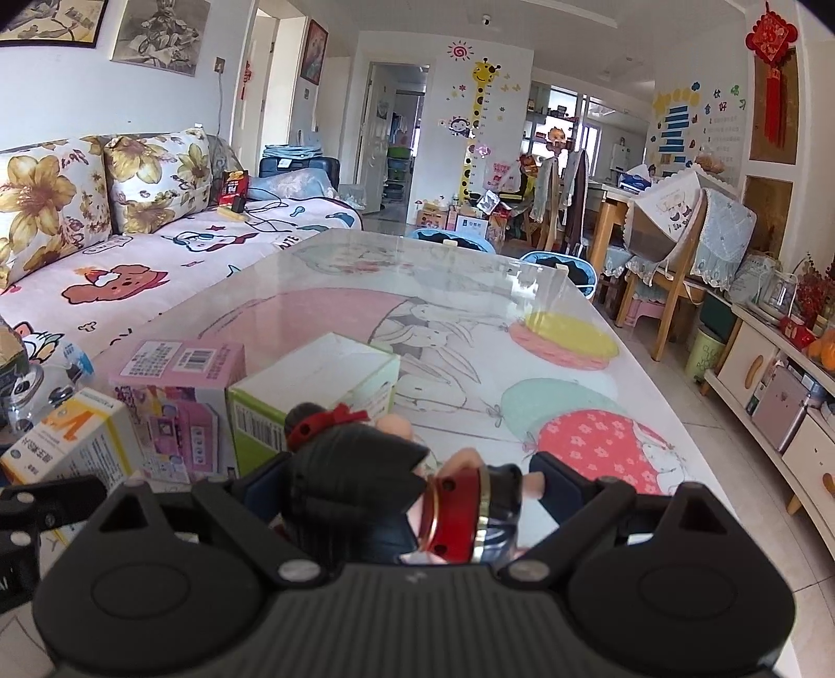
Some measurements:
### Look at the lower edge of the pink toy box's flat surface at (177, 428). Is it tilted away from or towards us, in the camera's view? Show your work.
Normal (right, down, forward): [0.16, 0.47, -0.87]
Result: Away

